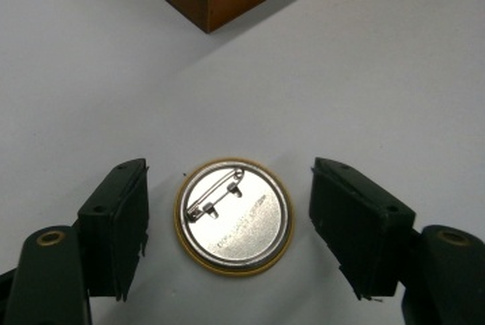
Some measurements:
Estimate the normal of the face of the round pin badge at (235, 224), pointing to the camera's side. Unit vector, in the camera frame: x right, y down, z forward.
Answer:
x=0.16, y=-0.44, z=-0.89
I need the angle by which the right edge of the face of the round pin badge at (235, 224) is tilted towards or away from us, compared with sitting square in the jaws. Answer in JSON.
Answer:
{"direction": "away", "degrees": 1}
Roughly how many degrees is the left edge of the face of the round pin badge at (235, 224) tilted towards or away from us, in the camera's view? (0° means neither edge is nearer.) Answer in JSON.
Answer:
{"direction": "towards", "degrees": 8}
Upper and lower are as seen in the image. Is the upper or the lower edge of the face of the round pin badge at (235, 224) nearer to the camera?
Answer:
lower
